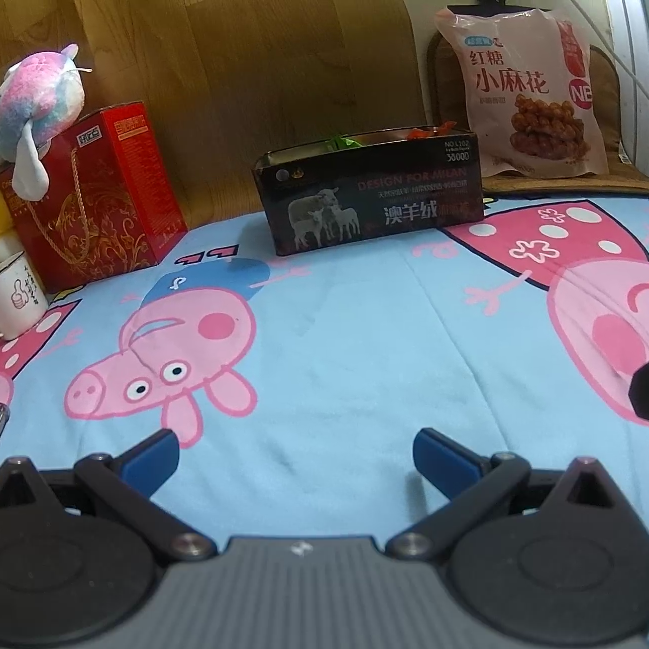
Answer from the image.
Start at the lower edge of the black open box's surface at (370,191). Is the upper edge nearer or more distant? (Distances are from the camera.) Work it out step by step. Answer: Normal (right, down, forward): [0.06, 0.54, -0.84]
Result: nearer
